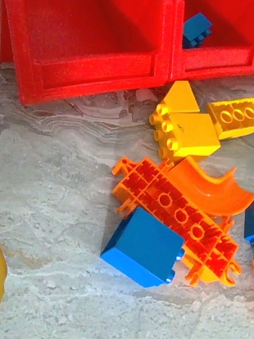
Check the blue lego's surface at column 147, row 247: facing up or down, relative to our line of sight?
up
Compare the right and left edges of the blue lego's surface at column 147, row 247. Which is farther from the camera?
right
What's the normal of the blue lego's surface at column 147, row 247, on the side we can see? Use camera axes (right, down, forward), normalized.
(0.34, -0.41, -0.85)
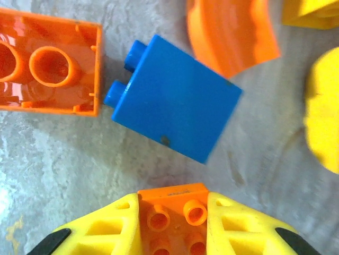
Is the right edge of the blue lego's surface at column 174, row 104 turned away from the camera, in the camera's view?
yes
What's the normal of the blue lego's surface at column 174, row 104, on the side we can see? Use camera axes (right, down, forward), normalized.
(0.24, 0.16, -0.96)
